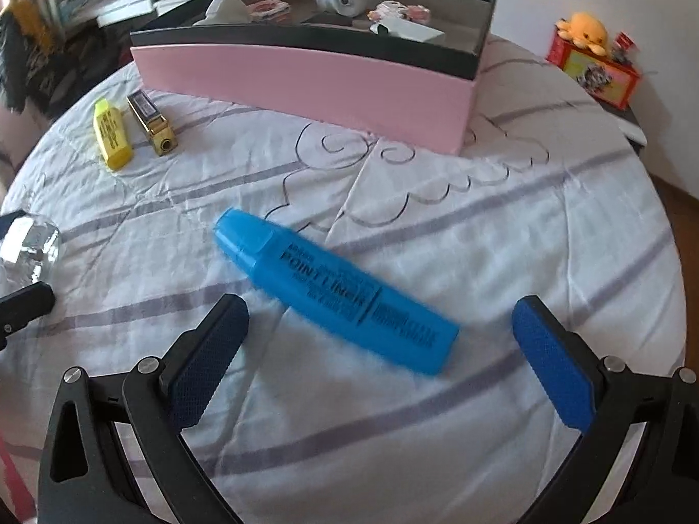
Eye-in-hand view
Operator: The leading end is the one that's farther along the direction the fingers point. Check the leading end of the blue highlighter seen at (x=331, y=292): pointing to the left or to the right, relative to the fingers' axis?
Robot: To the left
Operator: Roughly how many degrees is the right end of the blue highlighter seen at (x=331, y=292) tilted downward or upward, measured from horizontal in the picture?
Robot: 32° downward
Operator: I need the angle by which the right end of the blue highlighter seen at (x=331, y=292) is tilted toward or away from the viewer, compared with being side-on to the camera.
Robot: 21° toward the viewer
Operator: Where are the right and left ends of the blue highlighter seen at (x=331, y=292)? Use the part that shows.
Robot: (x=447, y=358) and (x=220, y=216)
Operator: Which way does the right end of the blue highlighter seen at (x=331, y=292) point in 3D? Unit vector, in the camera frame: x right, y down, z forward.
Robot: (0.83, 0.48, -0.29)
